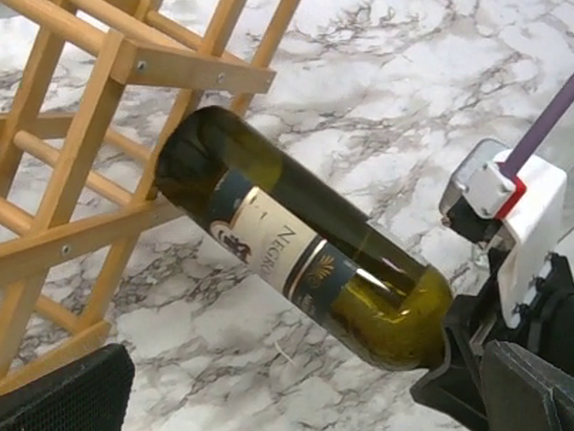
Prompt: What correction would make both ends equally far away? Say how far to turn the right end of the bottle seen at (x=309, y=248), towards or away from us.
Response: turn it away from us by 7 degrees

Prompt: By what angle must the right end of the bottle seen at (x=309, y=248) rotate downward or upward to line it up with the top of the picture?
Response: turn it up by 38 degrees

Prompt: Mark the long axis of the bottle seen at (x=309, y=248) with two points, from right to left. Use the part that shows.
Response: (x=445, y=356) and (x=167, y=137)

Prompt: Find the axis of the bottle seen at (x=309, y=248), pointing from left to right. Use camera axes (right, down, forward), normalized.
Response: x=0.78, y=0.61, z=-0.17

